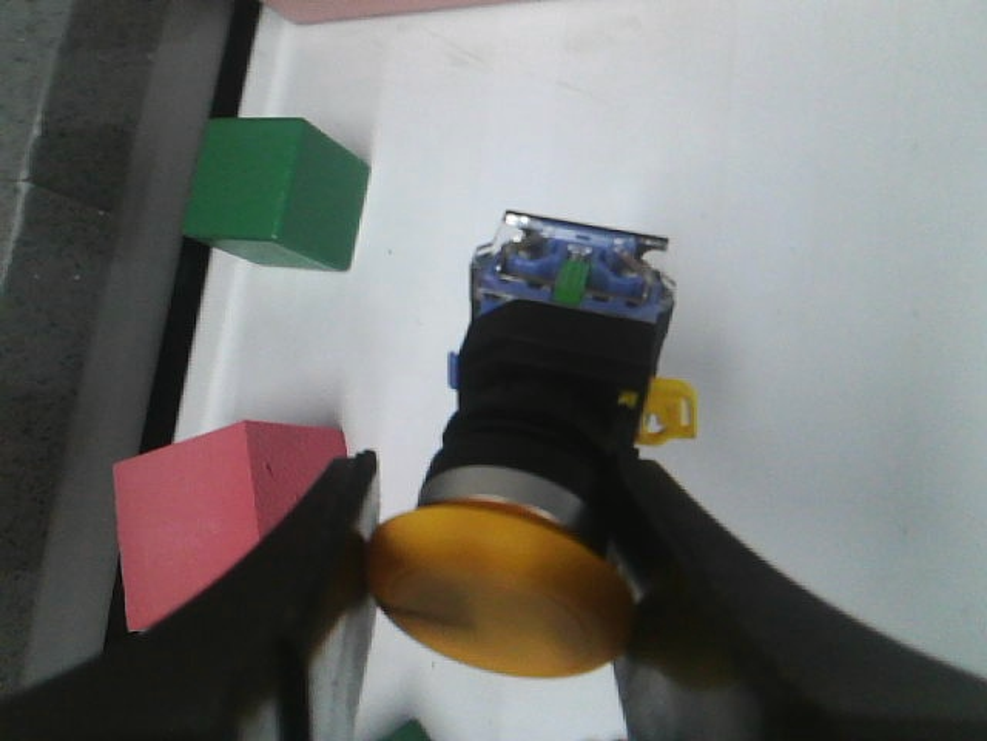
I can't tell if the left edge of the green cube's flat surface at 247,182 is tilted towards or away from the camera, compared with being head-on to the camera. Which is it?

Away.

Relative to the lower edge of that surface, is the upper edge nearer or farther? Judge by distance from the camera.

Farther.

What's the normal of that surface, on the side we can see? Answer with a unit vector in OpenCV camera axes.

[-0.32, -0.16, -0.93]

